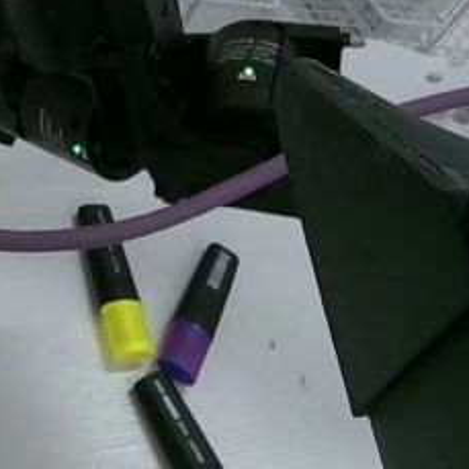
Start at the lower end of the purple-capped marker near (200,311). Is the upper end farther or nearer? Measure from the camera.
farther
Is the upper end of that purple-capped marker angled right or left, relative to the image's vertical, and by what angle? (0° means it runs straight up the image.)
right by 21 degrees
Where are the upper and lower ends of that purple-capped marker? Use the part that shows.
(224,246) and (174,378)
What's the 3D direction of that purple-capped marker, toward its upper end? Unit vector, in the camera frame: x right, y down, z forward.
[0.27, -0.67, 0.69]
